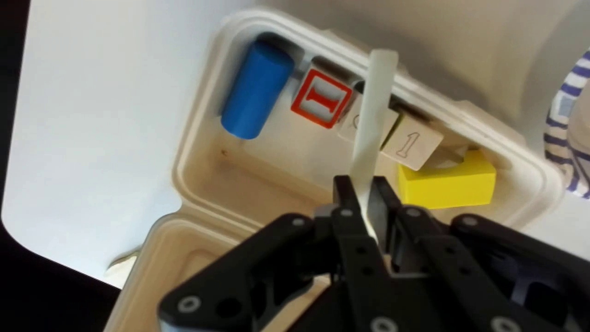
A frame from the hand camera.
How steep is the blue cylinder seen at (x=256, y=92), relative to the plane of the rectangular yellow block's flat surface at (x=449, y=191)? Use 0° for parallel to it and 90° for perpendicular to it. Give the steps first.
Ends: lower (x=236, y=136); upper (x=276, y=47)
Axis, upper to lower (right, down, forward): (-0.44, 0.73, 0.52)
Other normal: (-0.04, 0.50, -0.86)
Result: 4°.
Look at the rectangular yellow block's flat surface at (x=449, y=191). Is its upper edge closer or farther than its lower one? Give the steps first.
Normal (right, down, forward): (-0.04, 0.50, -0.86)
Result: Closer.
